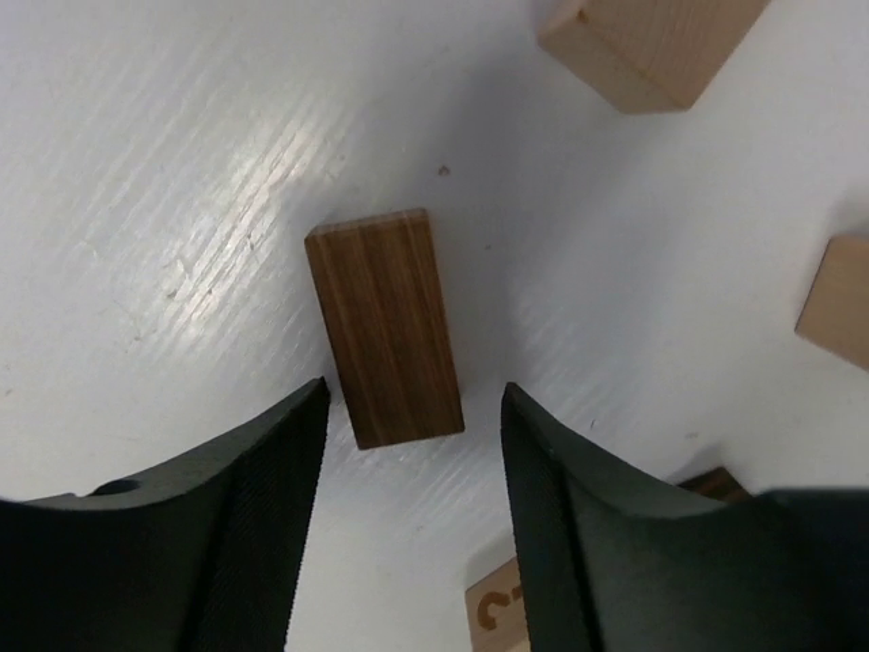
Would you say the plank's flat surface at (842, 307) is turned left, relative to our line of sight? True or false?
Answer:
true
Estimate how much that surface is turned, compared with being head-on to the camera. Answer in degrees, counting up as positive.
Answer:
10
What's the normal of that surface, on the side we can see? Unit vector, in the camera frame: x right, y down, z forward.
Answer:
[-0.99, -0.11, -0.13]
